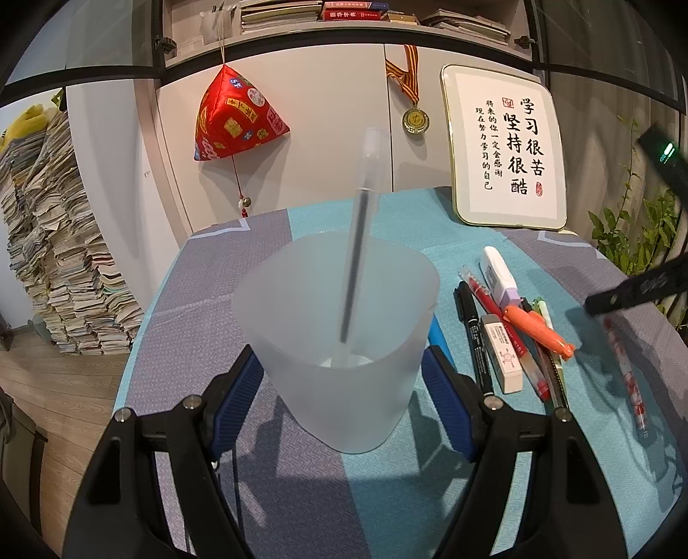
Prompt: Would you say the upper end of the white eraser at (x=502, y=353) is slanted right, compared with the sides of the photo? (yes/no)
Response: no

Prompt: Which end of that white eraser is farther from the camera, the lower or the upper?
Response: the upper end

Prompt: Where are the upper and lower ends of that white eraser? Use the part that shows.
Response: (x=487, y=314) and (x=514, y=393)

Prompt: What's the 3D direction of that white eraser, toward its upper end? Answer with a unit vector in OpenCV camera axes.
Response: x=0.05, y=-0.65, z=0.76

